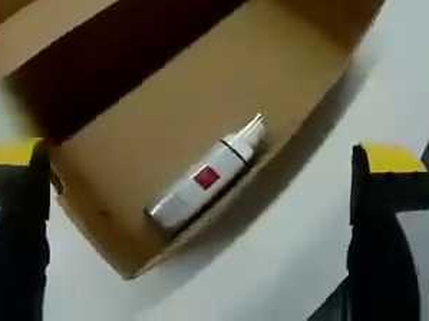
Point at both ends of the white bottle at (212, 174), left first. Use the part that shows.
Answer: (157, 224) and (264, 118)
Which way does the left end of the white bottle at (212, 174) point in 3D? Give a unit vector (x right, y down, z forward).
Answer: [-0.67, 0.71, -0.22]
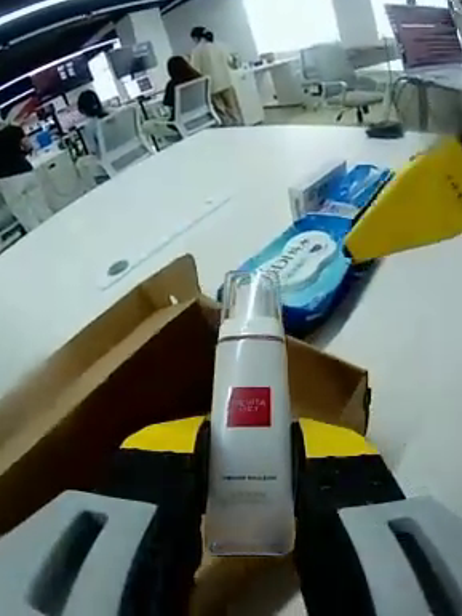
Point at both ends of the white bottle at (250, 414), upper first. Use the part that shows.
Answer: (251, 271) and (250, 555)
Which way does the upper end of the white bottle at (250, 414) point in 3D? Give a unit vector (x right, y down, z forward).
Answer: [0.04, -0.84, 0.55]
